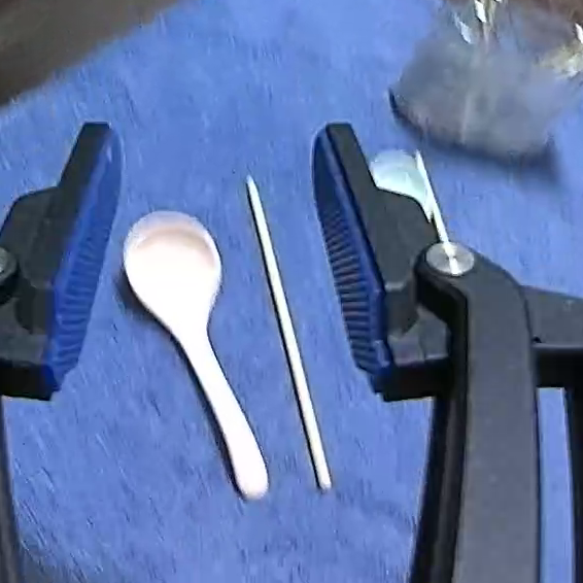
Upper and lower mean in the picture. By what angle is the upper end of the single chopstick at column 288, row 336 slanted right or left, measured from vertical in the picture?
left by 14 degrees
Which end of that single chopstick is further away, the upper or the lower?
the upper end
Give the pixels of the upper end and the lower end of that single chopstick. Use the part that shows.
column 250, row 178 and column 326, row 491
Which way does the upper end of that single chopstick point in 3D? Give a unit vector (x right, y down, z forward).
[-0.22, -0.87, 0.44]
